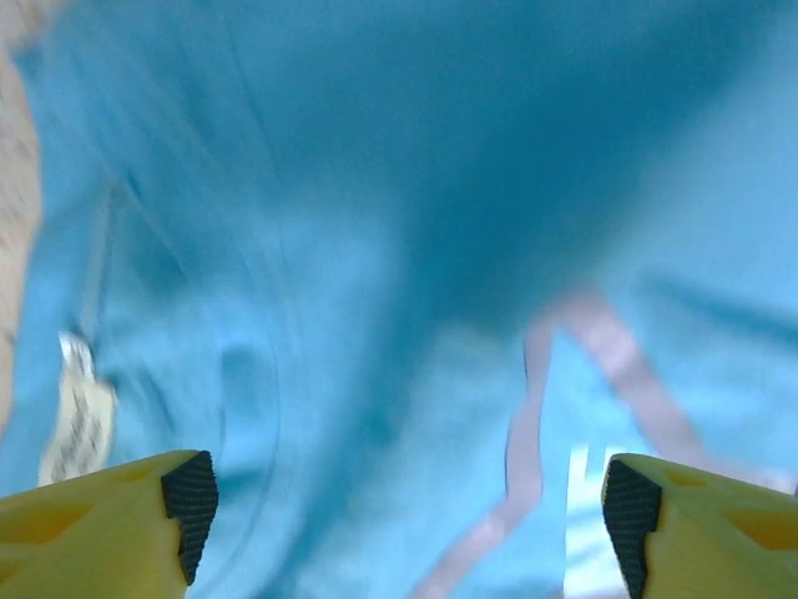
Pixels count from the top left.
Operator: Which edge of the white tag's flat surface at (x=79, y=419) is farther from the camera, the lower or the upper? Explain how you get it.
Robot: Normal (right, down, forward): (0.14, 0.15, -0.98)
Result: The lower edge
